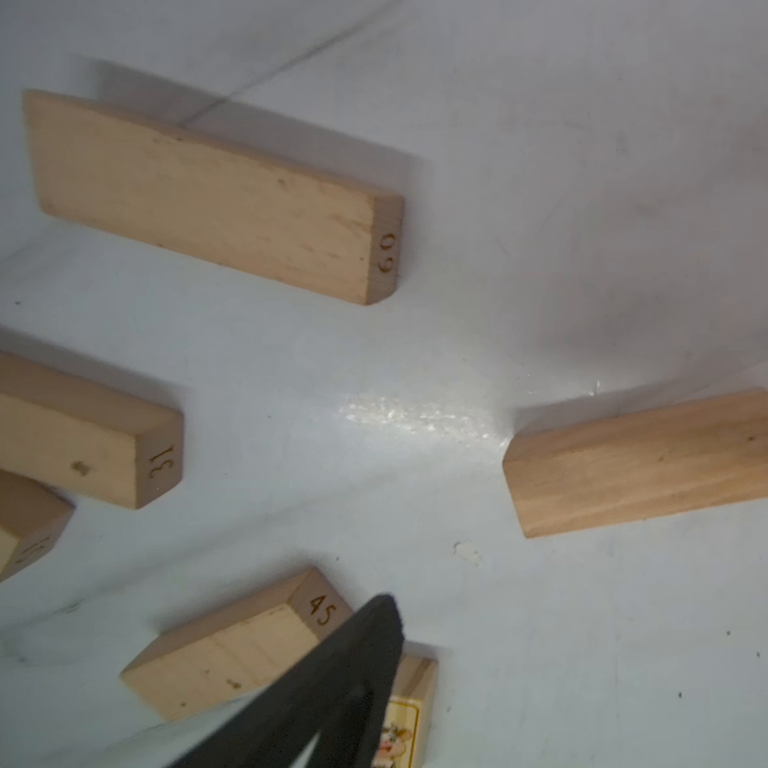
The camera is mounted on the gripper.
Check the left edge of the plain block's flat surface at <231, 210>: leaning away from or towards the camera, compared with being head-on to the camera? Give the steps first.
Normal (right, down, forward): [-0.46, 0.36, -0.82]
Result: Away
